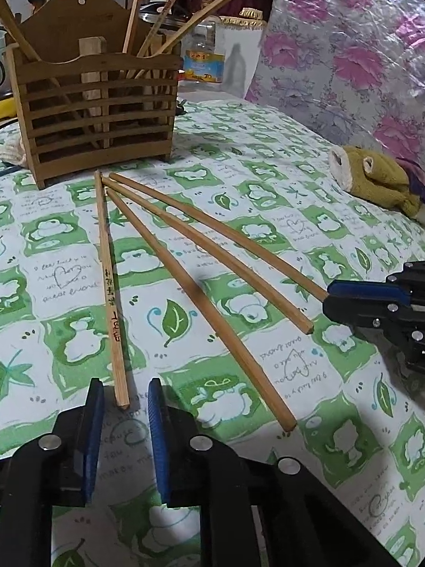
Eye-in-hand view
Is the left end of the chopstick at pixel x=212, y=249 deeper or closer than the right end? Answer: Deeper.
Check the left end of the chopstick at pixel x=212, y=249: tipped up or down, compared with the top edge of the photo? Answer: Up.
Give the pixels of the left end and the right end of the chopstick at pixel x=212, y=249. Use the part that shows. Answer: x=103, y=179 and x=313, y=330
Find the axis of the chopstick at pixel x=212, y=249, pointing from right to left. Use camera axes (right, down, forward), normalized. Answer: (-0.75, -0.59, 0.30)
